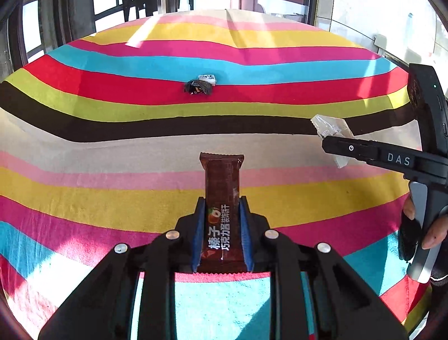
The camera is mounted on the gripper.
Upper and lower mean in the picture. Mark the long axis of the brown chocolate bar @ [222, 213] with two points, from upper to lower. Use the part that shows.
[221, 152] and [223, 273]
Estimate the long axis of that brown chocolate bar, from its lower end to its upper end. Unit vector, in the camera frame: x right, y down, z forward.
(-0.02, -0.78, 0.63)
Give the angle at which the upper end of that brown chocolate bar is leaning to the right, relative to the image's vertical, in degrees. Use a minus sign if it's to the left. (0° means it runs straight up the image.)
-1
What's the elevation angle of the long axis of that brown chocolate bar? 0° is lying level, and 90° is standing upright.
0°
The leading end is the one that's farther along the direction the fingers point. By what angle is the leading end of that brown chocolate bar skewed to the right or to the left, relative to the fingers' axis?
To the left by 1°
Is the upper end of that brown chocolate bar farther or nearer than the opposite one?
Farther
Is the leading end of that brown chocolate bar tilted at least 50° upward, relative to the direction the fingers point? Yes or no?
No
